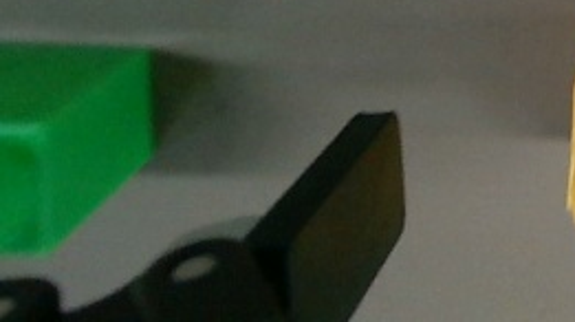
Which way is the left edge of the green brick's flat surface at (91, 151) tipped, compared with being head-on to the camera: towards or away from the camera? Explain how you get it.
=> Normal (right, down, forward): [0.92, 0.05, -0.39]
Result: Towards.
